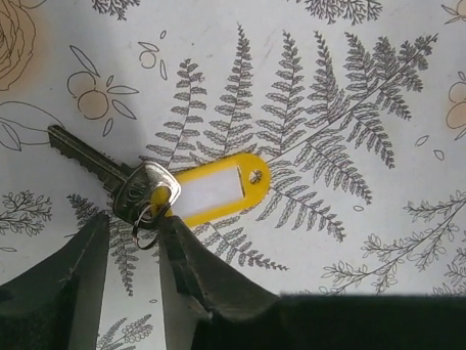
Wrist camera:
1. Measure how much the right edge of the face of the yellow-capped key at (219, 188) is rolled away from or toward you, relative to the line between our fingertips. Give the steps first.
Normal (right, down, forward): [0.41, 0.24, -0.88]
Line between the fingertips: [0.97, 0.00, 0.23]
Result: 11 degrees away from me
